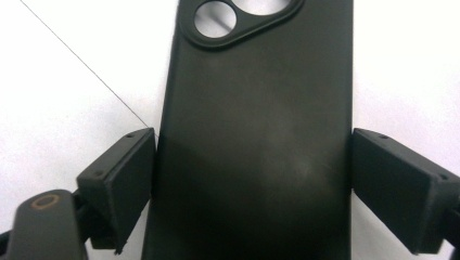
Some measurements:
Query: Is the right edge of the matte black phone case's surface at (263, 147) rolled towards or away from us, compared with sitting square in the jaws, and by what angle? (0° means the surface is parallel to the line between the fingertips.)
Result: towards by 1 degree
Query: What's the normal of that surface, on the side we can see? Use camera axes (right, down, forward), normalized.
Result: x=-0.01, y=-0.15, z=-0.99
